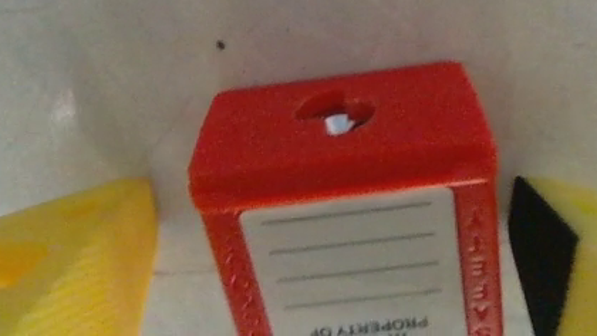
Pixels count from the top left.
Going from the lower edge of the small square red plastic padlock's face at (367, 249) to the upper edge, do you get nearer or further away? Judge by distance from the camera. Nearer.
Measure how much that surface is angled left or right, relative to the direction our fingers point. 1 deg right.
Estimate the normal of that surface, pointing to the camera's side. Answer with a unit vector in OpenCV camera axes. x=-0.03, y=0.61, z=-0.79
